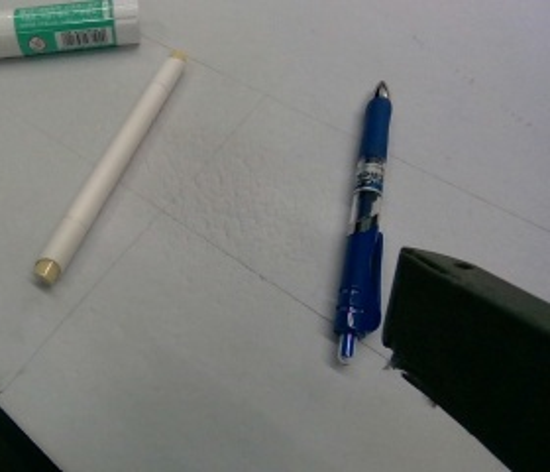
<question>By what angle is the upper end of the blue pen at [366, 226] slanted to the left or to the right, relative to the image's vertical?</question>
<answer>6 deg to the right.</answer>
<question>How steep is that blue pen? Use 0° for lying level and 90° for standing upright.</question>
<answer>1 deg.</answer>
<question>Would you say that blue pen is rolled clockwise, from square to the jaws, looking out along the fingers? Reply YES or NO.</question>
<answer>YES</answer>
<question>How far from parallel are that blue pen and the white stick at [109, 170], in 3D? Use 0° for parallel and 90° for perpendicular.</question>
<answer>8 deg.</answer>
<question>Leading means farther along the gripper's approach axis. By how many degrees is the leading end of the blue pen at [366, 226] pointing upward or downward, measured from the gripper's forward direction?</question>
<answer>48 deg upward.</answer>
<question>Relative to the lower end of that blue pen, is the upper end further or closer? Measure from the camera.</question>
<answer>Further.</answer>
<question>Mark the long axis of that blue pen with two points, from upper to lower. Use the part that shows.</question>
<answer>[380, 83] and [351, 364]</answer>
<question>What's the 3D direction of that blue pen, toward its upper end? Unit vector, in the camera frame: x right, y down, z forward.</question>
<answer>[0.16, -0.86, 0.48]</answer>
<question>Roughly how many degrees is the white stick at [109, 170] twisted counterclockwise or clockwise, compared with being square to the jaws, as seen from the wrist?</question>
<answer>34 deg clockwise.</answer>
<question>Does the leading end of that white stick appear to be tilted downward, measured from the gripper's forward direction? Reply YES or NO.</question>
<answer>NO</answer>
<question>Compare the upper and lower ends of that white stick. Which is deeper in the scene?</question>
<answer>The upper end.</answer>
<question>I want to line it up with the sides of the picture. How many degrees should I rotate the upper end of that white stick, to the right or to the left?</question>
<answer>Turn it 32 deg to the left.</answer>
